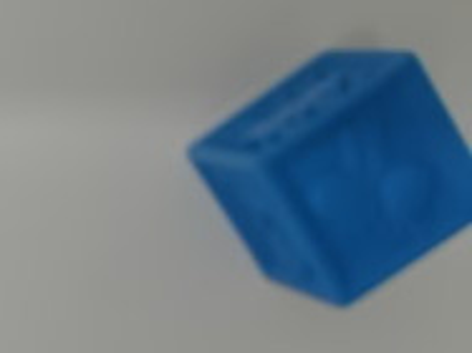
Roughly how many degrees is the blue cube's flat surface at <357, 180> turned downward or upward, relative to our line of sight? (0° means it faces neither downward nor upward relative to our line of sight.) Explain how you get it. Normal (right, down, forward): x=0.41, y=0.12, z=-0.90
Result: 8° down
